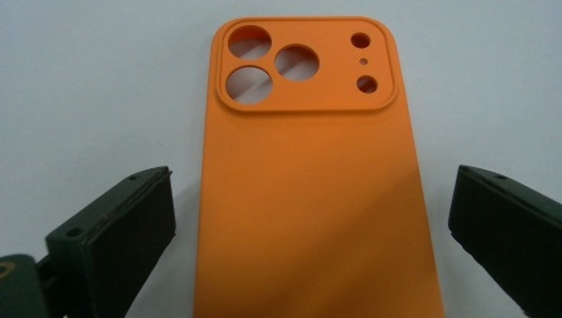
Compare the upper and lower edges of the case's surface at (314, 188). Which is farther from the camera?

the upper edge

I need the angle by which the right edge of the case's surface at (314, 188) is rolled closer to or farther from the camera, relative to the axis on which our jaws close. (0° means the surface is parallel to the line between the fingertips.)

1° farther from the camera

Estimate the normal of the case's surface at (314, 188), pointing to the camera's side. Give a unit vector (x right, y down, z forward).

x=0.02, y=-0.31, z=-0.95

